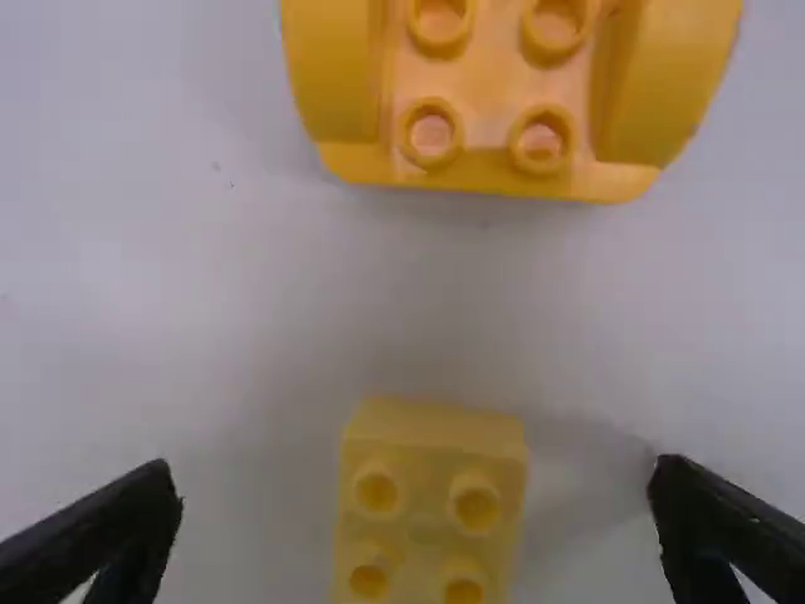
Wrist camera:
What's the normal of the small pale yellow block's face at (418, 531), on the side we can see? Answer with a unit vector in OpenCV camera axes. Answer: [-0.11, 0.12, -0.99]
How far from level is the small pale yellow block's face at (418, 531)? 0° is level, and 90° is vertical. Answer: 3 degrees
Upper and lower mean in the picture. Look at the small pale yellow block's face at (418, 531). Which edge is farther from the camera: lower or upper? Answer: lower
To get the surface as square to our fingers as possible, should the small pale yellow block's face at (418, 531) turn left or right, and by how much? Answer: turn it right by 5 degrees
